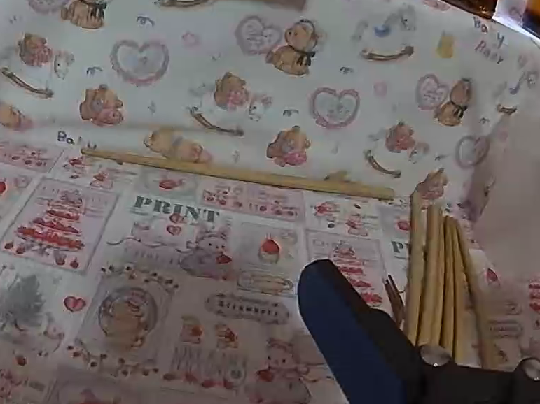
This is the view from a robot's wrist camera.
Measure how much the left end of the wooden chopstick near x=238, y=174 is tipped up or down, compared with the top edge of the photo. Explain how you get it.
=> Ends: left x=80, y=151; right x=394, y=195
Result: Up by 8°.
